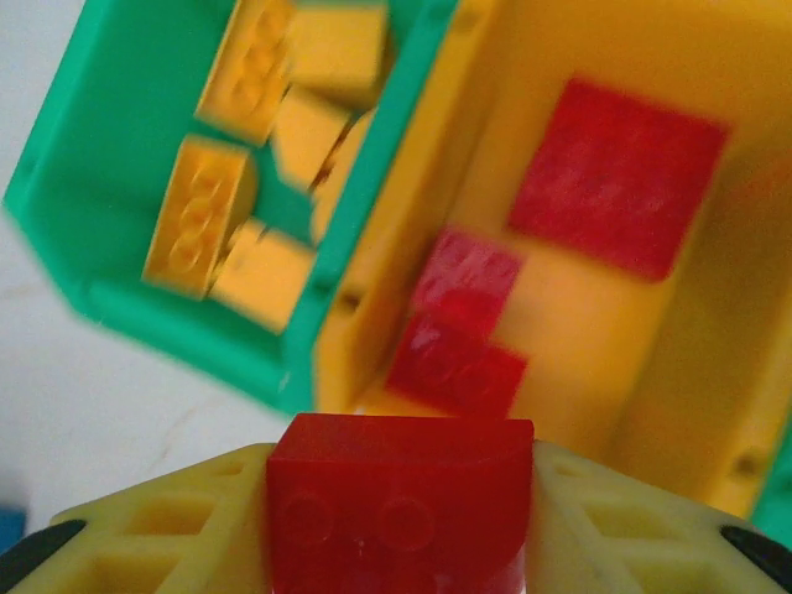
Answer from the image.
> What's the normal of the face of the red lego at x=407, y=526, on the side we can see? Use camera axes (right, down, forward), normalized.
x=-0.01, y=0.12, z=-0.99
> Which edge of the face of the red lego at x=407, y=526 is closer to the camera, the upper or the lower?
the upper edge
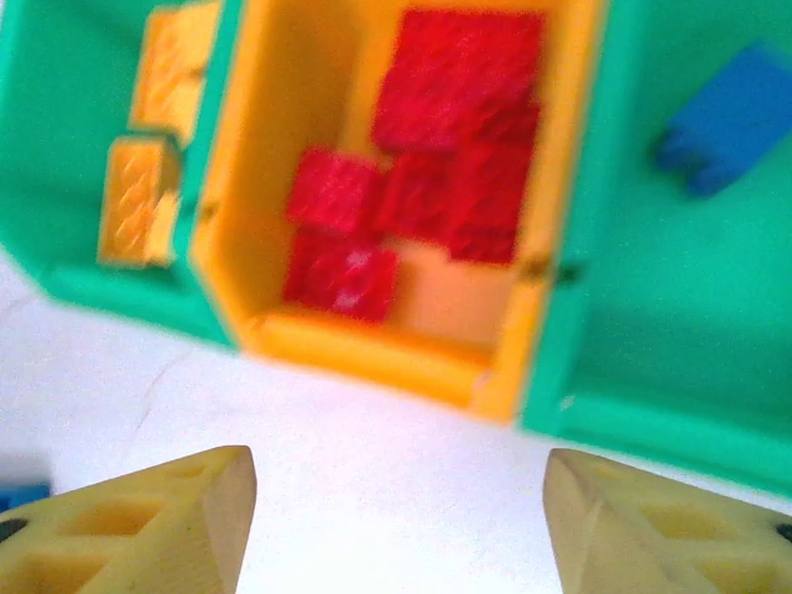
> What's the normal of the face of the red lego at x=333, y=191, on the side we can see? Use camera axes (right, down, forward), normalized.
x=-0.19, y=-0.07, z=-0.98
